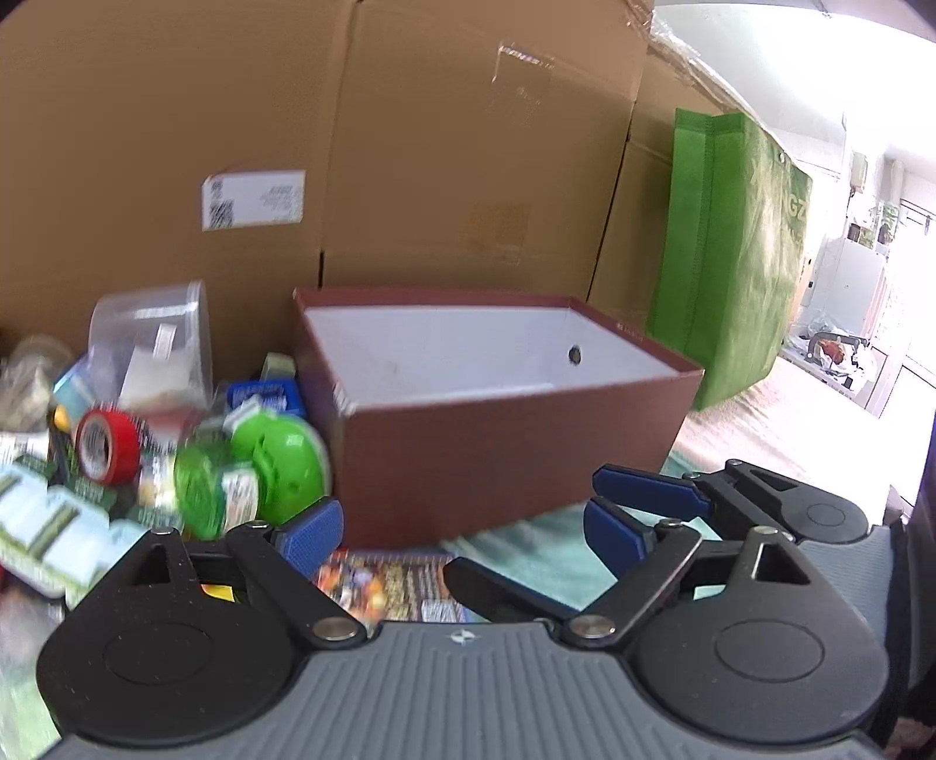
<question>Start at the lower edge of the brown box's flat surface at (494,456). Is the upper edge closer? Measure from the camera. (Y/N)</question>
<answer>Y</answer>
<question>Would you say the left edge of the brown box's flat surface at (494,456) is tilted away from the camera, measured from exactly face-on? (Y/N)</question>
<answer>N</answer>
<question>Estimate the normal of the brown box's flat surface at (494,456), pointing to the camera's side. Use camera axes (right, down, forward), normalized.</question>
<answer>(0.44, 0.50, -0.74)</answer>
